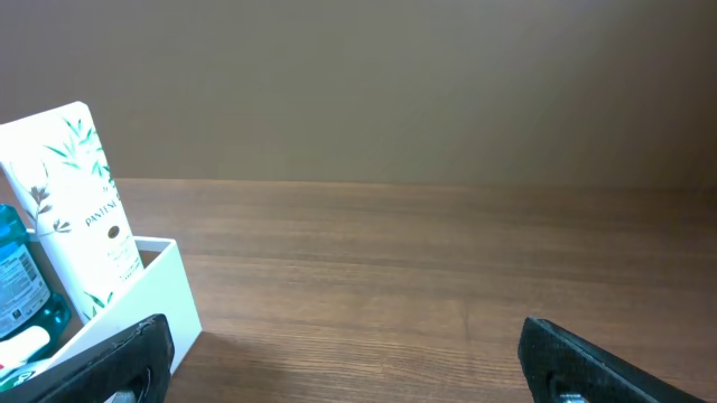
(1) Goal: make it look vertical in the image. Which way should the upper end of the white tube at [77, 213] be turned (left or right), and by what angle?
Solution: Turn it 20 degrees right.
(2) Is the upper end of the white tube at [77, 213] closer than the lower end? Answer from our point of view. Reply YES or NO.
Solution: YES
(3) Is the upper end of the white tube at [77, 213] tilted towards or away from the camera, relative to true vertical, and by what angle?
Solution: 7 degrees away.
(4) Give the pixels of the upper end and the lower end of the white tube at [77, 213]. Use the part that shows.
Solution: [37, 105] and [113, 311]
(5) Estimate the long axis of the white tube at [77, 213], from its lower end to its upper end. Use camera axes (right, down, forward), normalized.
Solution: [-0.06, -0.93, -0.36]
